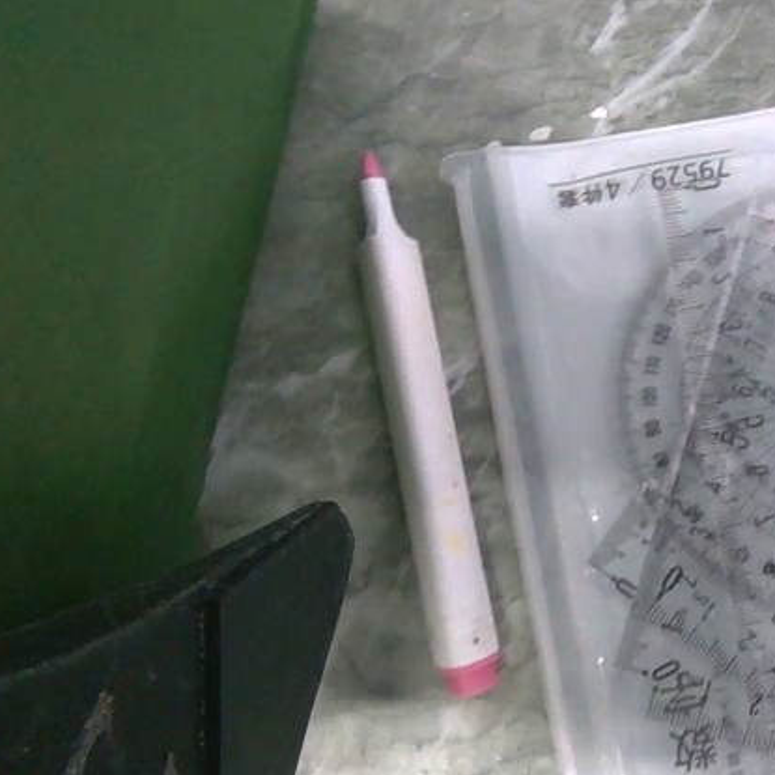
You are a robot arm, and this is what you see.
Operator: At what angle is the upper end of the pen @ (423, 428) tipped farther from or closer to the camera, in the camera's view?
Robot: 8° farther from the camera.
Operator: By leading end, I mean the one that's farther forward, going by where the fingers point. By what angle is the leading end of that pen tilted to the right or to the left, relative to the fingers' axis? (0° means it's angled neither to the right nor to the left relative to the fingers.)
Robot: 14° to the left.
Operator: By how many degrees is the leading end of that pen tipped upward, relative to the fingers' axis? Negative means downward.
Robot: 36
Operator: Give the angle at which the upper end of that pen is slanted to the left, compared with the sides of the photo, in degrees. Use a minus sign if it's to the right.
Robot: 11
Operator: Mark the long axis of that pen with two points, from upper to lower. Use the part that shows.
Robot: (372, 153) and (474, 695)
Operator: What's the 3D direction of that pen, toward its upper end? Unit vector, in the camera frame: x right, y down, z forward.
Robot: x=-0.17, y=-0.97, z=0.18
